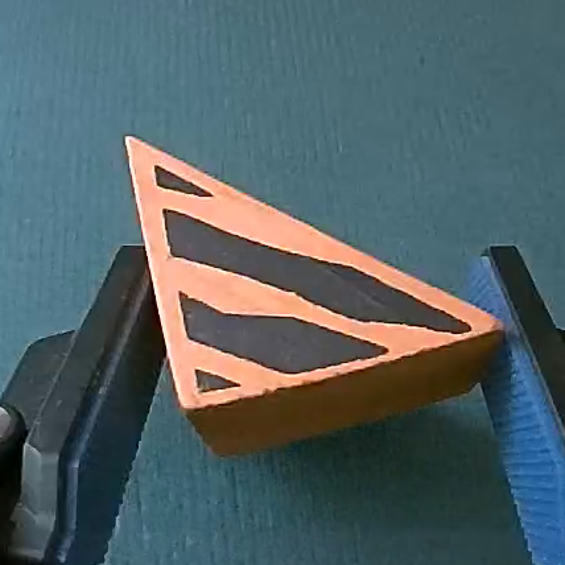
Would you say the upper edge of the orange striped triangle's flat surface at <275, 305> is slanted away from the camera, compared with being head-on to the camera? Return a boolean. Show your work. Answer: Normal (right, down, forward): x=0.07, y=-0.63, z=-0.78
Result: true
